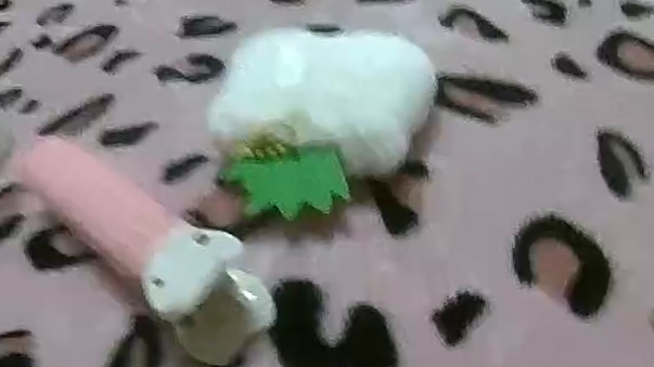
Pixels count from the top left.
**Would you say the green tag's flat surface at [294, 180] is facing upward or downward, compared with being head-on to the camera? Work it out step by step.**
Normal (right, down, forward): (-0.24, -0.39, -0.89)
Result: Up.

